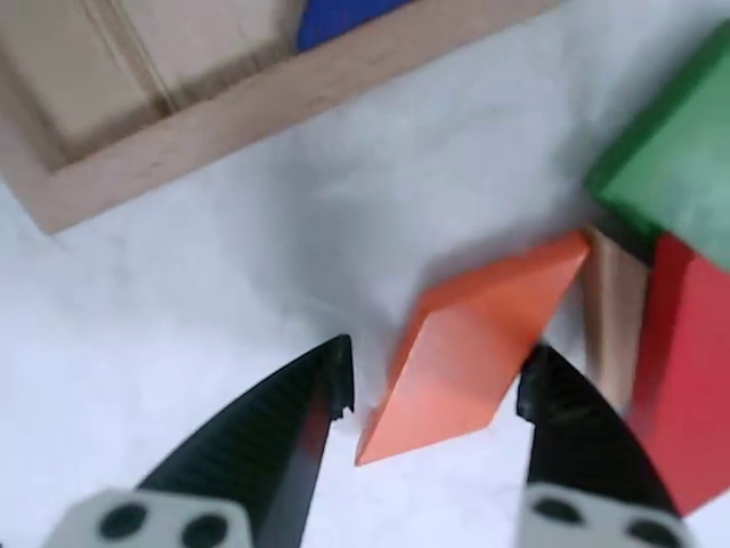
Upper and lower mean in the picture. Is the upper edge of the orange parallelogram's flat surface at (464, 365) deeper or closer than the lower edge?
Closer

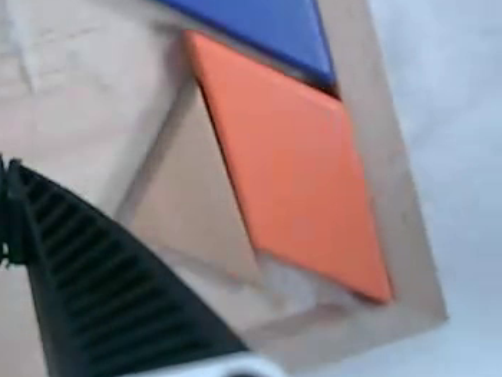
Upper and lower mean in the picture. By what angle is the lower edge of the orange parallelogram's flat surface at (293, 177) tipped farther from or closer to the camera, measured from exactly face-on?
24° farther

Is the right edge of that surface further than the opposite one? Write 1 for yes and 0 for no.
1

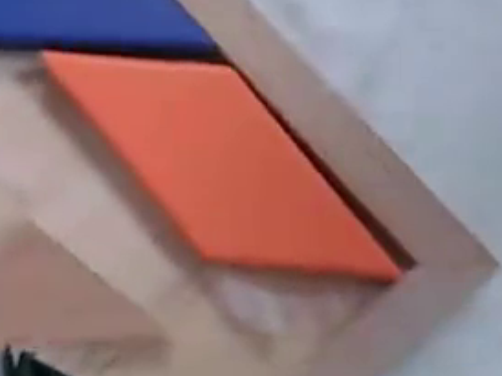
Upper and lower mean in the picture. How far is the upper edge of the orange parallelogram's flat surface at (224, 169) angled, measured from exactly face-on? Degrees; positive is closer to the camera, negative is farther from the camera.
-6

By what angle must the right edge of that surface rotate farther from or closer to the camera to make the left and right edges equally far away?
Turn it 5° closer to the camera

